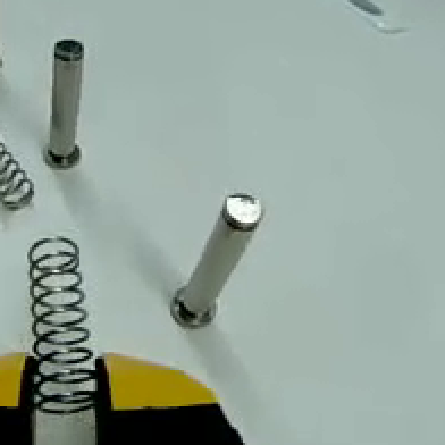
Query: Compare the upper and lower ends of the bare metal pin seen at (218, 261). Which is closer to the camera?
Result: upper
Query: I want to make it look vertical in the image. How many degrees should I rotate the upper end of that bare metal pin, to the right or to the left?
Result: turn it 28 degrees left
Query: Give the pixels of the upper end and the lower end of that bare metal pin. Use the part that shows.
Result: (251, 195) and (182, 325)
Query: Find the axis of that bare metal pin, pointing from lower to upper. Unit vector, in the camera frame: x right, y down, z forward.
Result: x=0.29, y=-0.62, z=-0.73
